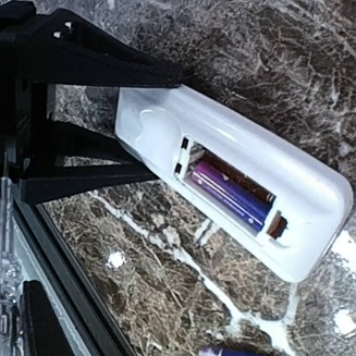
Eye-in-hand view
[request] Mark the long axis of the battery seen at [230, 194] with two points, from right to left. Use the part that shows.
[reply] [266, 221] and [193, 167]
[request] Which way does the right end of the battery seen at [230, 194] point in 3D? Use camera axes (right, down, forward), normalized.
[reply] x=0.68, y=0.51, z=-0.53
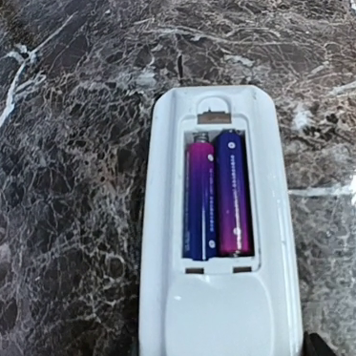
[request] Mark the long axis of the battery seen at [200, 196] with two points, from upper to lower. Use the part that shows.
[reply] [200, 133] and [200, 260]
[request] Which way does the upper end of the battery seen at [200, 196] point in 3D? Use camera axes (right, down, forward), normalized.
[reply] x=0.04, y=-0.87, z=0.50
